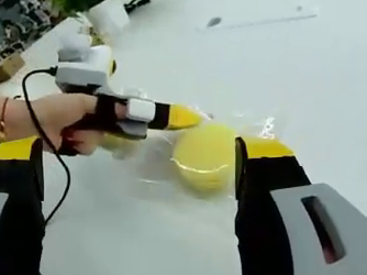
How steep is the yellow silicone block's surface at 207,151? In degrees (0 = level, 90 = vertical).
7°
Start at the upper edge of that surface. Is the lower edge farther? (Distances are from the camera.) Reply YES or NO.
NO
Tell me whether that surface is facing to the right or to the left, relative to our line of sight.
left
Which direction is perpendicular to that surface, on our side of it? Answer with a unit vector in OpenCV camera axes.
x=-0.41, y=-0.49, z=-0.77
